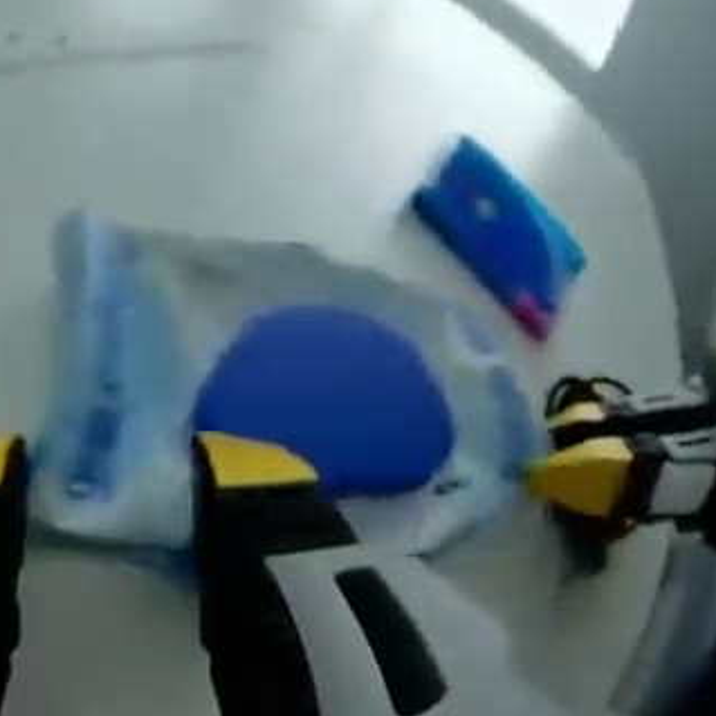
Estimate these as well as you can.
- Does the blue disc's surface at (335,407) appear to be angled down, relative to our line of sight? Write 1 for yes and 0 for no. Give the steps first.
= Normal (right, down, forward): [0.58, -0.45, -0.68]
Result: 0
